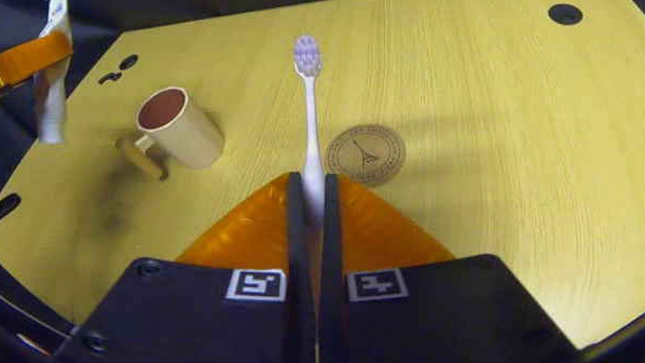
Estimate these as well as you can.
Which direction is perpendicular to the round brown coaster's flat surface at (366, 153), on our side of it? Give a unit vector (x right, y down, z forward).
(-0.32, -0.36, -0.88)
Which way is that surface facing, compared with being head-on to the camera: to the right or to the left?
To the left
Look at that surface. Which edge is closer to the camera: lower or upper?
The lower edge
